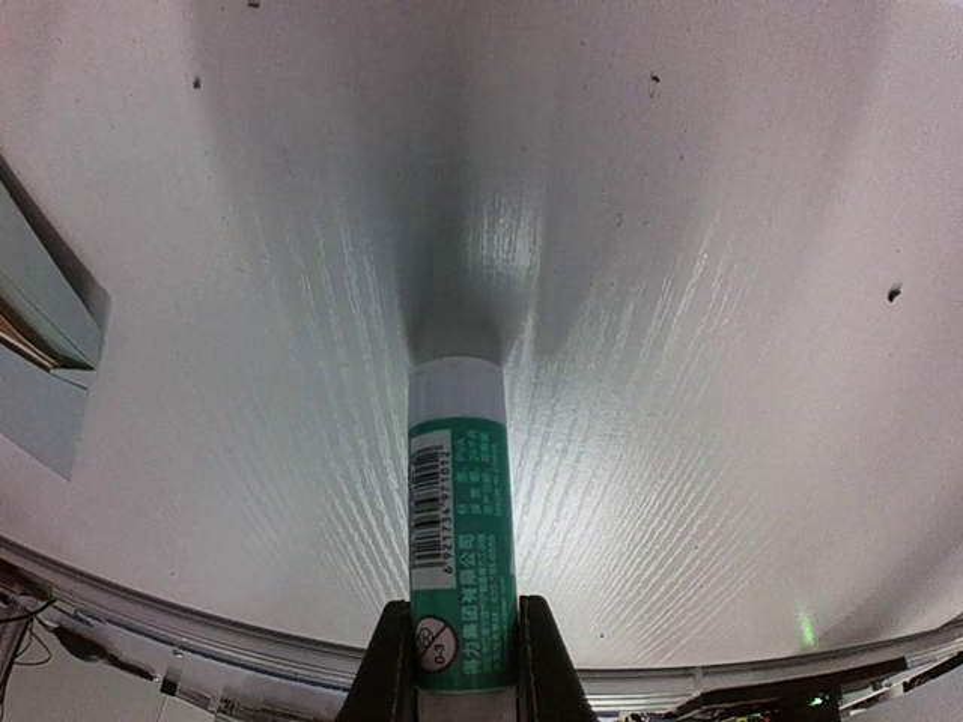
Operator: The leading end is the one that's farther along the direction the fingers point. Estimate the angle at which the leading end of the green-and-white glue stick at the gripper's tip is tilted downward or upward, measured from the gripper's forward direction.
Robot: 41 degrees upward
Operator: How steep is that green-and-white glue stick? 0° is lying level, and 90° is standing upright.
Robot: 65 degrees
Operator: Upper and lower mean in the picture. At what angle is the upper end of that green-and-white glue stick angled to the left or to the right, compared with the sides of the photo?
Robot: 1 degree to the left
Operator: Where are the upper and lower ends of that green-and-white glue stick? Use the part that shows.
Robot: [459, 358] and [466, 692]
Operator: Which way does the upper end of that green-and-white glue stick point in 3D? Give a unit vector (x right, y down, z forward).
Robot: x=-0.03, y=-0.92, z=0.39
